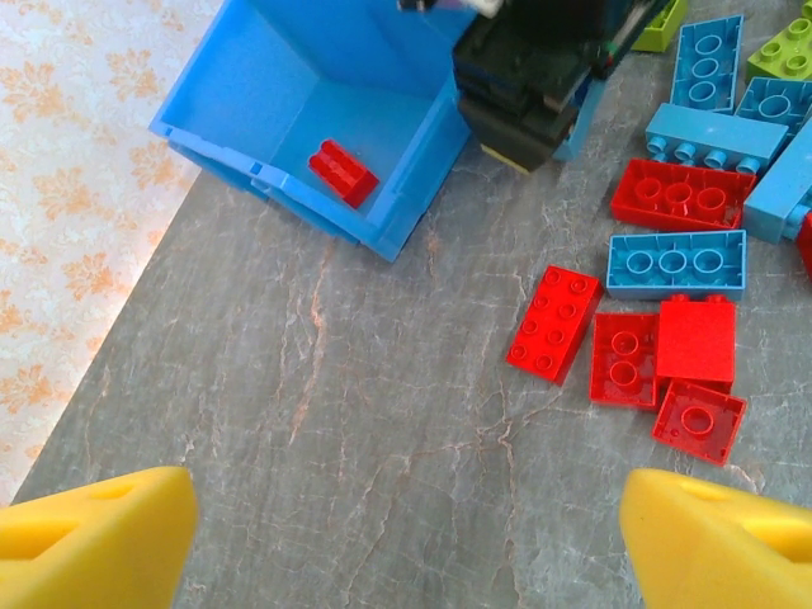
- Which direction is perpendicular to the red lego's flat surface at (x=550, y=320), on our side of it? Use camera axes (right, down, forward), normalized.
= (-0.49, -0.31, -0.82)
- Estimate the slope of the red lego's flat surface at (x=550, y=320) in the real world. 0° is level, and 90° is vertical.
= 1°
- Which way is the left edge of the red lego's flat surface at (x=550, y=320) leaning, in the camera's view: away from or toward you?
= away
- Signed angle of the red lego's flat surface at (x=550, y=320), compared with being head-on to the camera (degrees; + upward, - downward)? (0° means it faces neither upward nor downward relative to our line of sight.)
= 17
